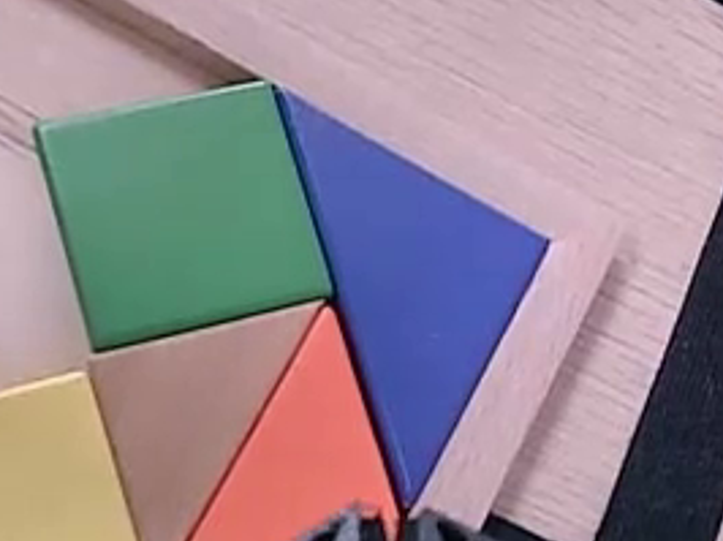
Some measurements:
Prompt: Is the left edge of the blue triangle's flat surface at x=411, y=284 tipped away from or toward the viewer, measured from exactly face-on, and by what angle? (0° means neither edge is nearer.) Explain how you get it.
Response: Normal (right, down, forward): (0.14, -0.33, -0.93)
Result: Toward by 11°

